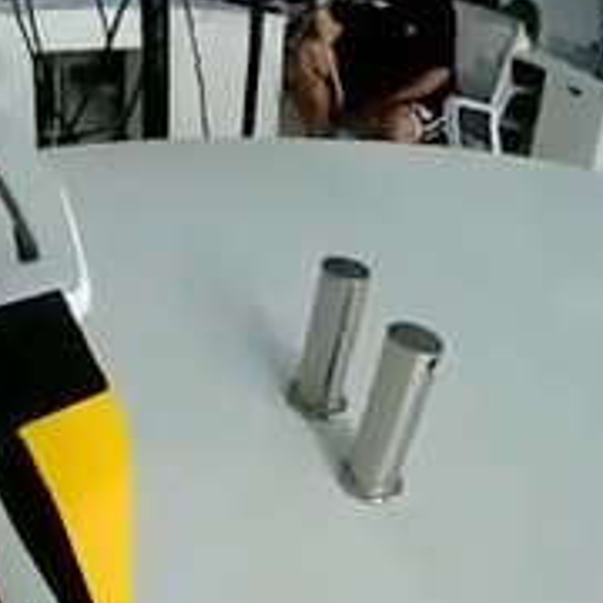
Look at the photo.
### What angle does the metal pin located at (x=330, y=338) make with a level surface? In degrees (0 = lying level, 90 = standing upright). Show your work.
Ends: upper (x=348, y=259); lower (x=310, y=417)
Axis, lower to upper (right, down, forward): (0.19, -0.87, -0.46)
Up: (0.18, -0.88, -0.44)
Result: 89 degrees

